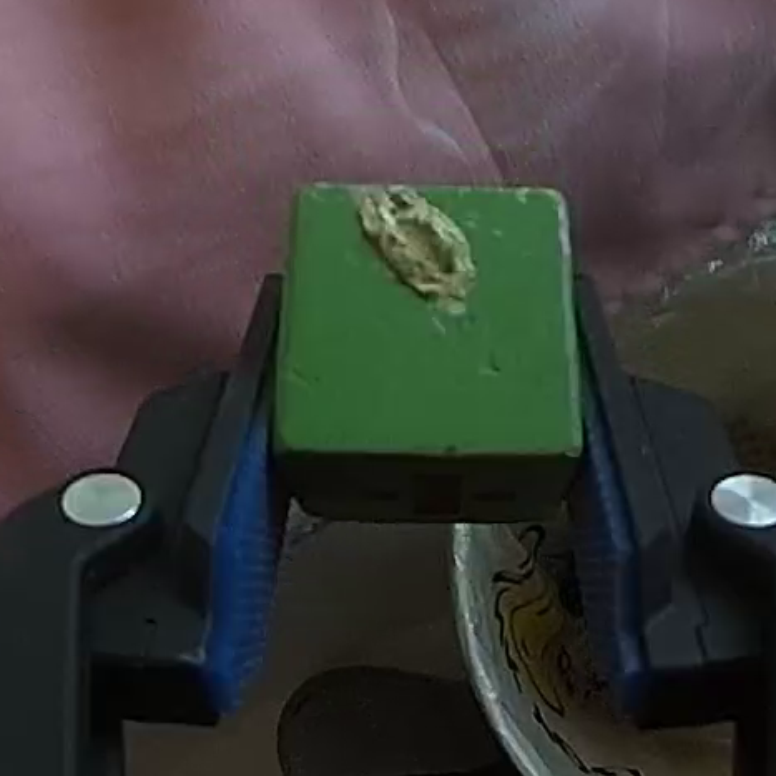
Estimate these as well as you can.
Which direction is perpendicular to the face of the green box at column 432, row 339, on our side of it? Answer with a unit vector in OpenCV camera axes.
x=-0.02, y=-0.32, z=-0.95

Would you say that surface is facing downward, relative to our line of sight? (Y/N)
N

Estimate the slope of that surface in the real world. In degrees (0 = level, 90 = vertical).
9°

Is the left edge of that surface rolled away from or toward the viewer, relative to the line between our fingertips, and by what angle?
Toward by 1°

